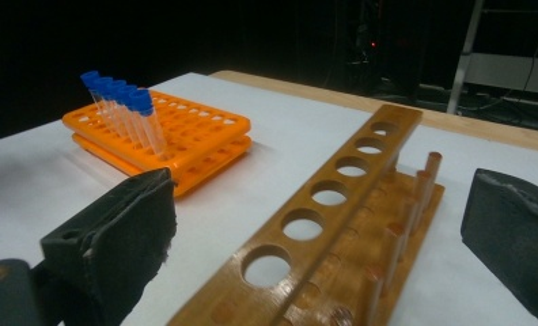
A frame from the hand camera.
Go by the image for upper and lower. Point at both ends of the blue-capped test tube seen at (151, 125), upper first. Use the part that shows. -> (138, 89) and (163, 158)
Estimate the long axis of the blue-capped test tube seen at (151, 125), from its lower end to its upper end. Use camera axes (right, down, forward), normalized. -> [-0.05, -0.75, -0.66]
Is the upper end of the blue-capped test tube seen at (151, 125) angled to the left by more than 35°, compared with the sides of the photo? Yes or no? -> no
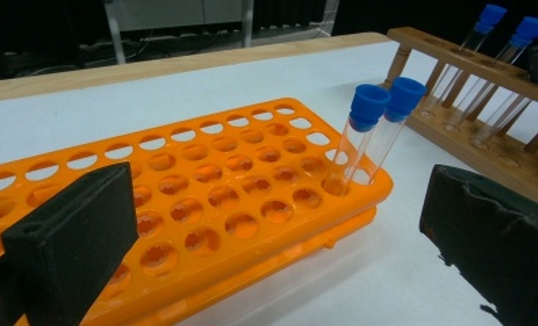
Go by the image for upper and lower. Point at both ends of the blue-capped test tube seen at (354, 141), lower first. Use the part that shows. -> (333, 194) and (375, 85)
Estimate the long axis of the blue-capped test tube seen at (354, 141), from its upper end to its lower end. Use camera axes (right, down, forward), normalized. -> [-0.06, 0.66, 0.75]
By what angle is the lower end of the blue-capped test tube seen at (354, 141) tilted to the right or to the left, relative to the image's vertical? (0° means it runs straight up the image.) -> to the left by 21°
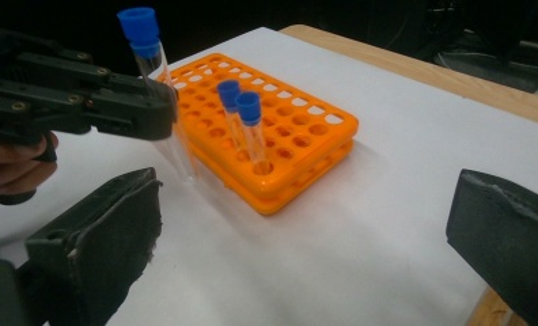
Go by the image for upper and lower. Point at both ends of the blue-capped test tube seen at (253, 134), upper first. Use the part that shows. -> (245, 92) and (262, 175)
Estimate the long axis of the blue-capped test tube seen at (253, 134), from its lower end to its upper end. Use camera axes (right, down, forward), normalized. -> [-0.10, -0.63, -0.77]
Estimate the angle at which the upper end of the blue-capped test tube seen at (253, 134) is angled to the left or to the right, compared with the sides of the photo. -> to the left by 11°
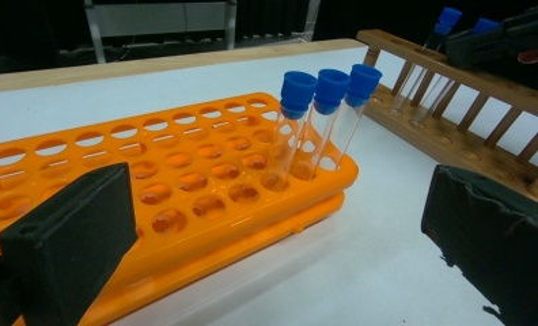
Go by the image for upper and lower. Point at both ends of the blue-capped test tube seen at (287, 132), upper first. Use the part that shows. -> (302, 72) and (272, 190)
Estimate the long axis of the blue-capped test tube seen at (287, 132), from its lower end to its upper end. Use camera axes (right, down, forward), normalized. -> [0.15, -0.69, -0.70]
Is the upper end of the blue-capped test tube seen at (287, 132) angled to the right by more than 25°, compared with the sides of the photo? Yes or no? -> no
